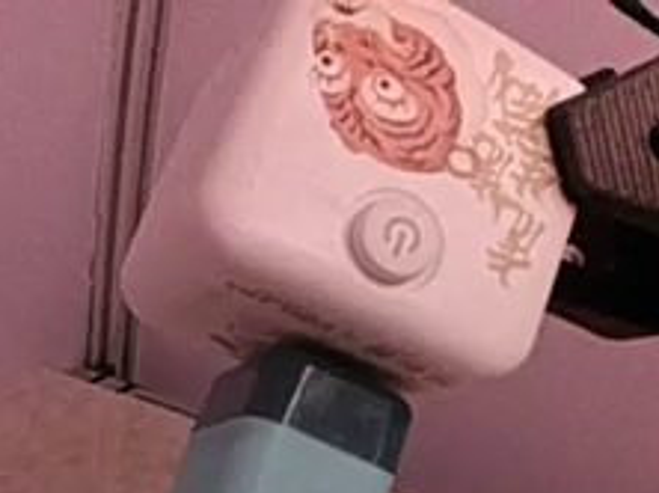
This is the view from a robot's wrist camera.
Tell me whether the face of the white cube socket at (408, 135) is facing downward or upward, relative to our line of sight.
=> upward
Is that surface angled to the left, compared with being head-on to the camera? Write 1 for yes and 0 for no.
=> 0
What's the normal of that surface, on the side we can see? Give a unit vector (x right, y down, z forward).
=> [0.35, -0.20, -0.91]
